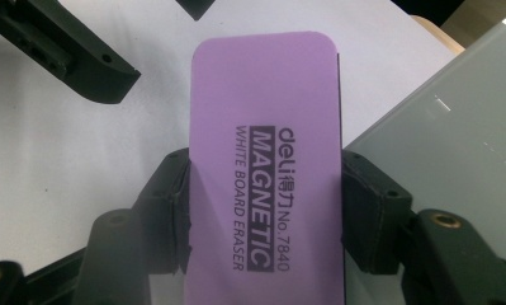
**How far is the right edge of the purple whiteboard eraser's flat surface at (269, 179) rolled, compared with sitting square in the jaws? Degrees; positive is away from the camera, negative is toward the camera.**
-9

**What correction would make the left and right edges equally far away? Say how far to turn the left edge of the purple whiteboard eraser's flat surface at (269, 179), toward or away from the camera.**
turn it 2° toward the camera

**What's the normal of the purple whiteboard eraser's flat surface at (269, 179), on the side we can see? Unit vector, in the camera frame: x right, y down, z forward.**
[-0.10, -0.06, -0.99]

